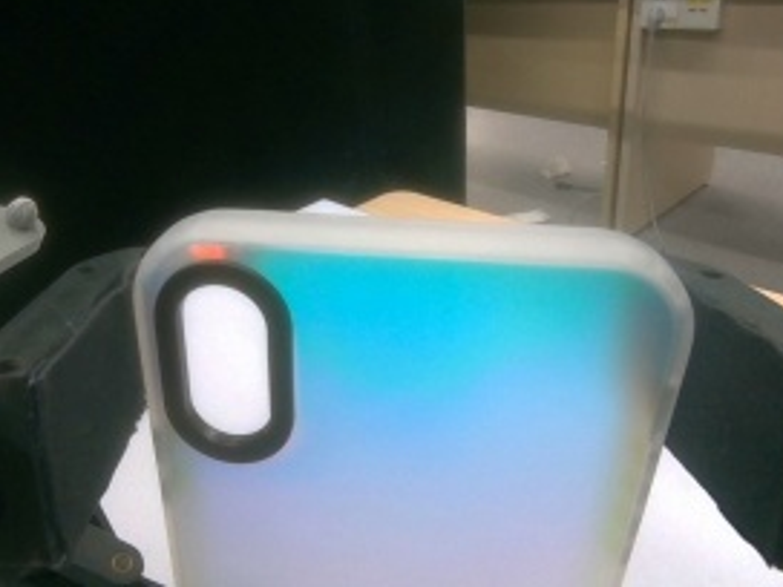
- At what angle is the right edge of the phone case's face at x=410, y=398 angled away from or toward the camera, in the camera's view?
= Away by 4°
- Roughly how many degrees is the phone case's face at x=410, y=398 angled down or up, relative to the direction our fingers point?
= Down by 3°
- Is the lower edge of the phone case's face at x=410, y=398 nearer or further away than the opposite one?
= Further away
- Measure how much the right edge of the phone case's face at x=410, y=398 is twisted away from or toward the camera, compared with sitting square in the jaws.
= Toward by 4°
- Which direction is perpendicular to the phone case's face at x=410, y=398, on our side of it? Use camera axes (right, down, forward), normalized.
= (0.03, 0.43, -0.90)
